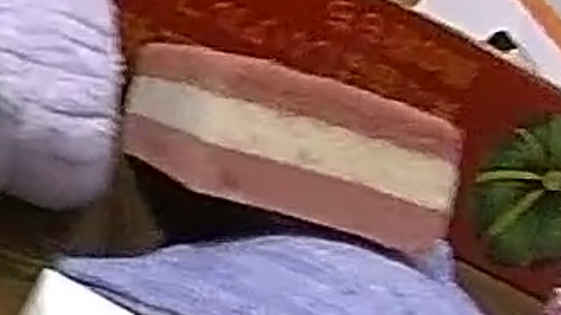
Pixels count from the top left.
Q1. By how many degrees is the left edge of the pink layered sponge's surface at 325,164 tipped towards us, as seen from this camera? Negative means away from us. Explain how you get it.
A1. Normal (right, down, forward): x=0.32, y=0.04, z=-0.95
Result: 21

